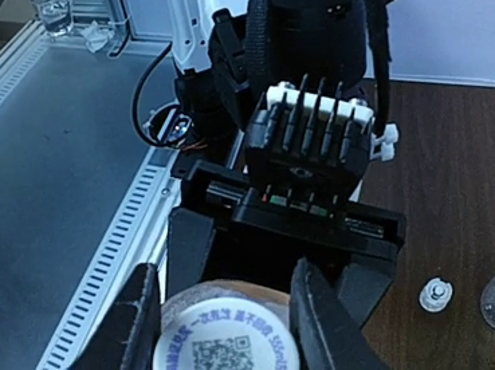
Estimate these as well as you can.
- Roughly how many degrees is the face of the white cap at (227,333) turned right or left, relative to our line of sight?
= 5 degrees left
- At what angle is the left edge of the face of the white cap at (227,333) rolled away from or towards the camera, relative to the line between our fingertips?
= 5 degrees away from the camera
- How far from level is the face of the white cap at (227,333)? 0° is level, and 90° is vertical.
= 22 degrees
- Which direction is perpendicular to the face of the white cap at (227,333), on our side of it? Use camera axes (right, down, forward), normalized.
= x=-0.04, y=-0.23, z=-0.97
